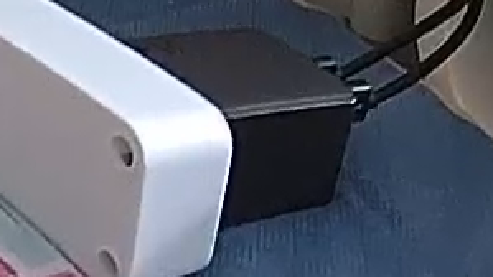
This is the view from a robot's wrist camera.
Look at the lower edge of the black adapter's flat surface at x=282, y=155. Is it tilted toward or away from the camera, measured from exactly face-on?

away from the camera

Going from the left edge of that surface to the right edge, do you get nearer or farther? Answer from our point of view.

farther

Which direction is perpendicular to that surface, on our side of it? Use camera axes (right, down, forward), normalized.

x=0.67, y=0.46, z=-0.58

